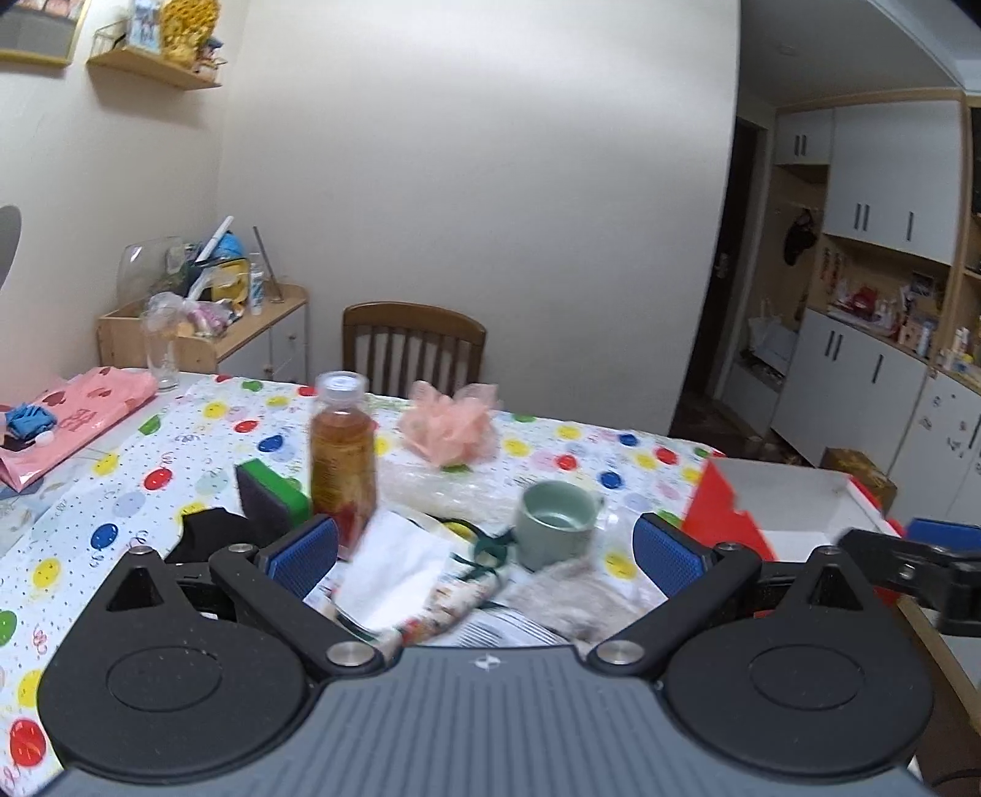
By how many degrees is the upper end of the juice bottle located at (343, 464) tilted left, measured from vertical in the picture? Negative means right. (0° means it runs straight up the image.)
6
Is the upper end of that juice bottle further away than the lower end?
no
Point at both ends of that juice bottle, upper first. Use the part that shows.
(336, 371) and (355, 557)
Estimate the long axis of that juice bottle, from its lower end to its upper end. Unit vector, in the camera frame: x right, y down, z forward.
(0.02, -0.96, -0.27)
